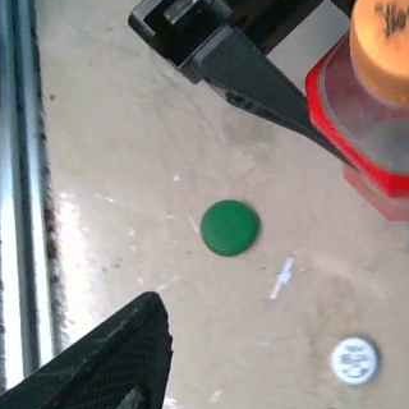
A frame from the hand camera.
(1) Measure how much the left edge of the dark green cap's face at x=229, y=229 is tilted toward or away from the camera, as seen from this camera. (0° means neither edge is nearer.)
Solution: 6 deg away from the camera
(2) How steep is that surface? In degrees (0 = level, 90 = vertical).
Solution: 4 deg
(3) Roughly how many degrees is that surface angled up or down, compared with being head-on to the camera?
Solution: 11 deg up
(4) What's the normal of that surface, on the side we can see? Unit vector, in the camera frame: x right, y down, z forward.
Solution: (-0.14, -0.23, -0.96)
